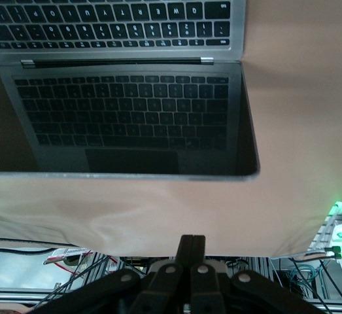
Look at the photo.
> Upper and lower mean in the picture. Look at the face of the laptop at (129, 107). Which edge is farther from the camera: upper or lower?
The upper edge
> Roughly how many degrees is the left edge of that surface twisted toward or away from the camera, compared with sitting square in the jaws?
Away from the camera by 2°
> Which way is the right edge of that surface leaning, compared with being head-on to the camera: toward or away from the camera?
Toward the camera
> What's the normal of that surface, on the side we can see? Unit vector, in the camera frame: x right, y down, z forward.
(-0.15, -0.76, -0.64)
